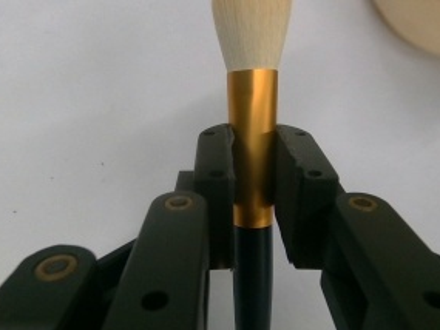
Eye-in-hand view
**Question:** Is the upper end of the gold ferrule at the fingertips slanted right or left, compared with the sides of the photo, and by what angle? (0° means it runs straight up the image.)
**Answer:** left by 1°

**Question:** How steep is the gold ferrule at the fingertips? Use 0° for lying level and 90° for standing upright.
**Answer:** 16°

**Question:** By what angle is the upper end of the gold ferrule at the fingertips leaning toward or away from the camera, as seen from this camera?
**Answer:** toward the camera by 6°

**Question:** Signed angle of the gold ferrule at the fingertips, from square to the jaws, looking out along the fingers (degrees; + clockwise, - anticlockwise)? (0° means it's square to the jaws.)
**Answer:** -2

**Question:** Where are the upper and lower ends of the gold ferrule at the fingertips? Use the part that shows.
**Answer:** (252, 71) and (255, 227)

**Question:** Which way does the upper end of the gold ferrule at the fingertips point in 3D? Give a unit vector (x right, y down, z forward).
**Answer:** [-0.04, -0.99, -0.14]

